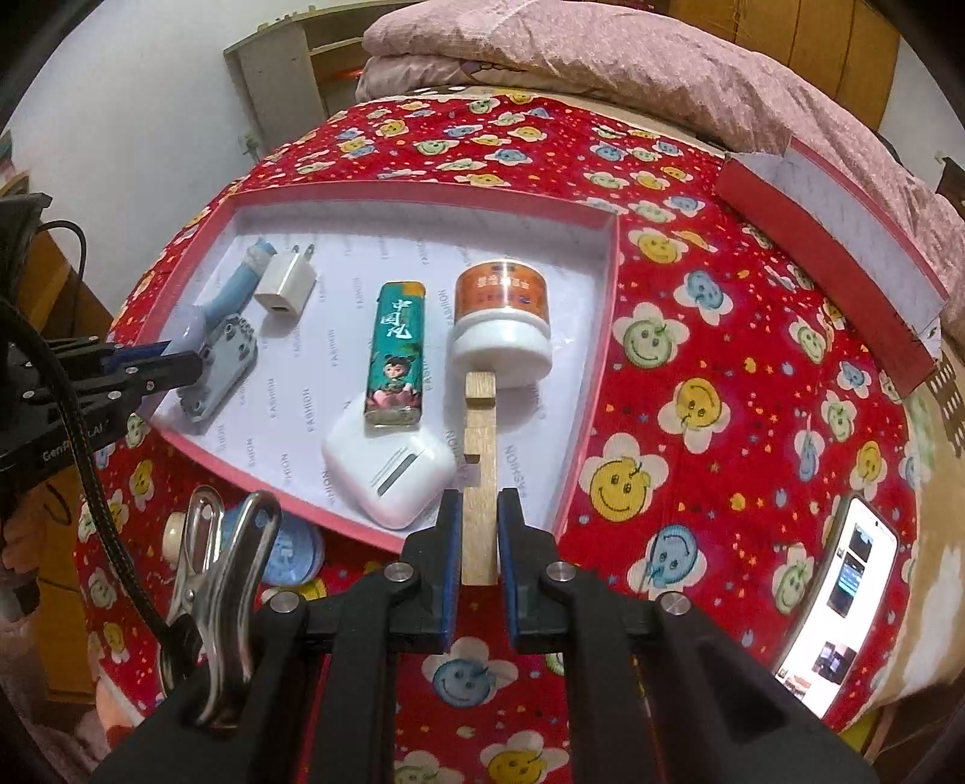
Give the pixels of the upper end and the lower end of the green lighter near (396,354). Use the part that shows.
(405,280) and (390,428)
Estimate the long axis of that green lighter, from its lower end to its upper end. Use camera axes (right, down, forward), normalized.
(-0.06, -0.82, 0.57)
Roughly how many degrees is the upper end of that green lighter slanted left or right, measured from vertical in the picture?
6° right.
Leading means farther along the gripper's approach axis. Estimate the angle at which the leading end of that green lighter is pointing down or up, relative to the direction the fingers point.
43° up.
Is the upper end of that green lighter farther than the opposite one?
Yes.
